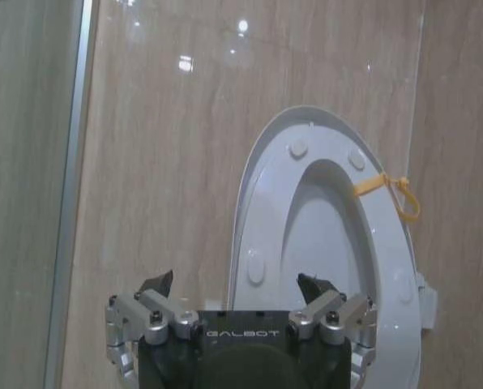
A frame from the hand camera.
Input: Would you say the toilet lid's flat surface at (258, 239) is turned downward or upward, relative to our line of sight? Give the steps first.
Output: Normal (right, down, forward): [0.20, -0.34, -0.92]
Result: Up
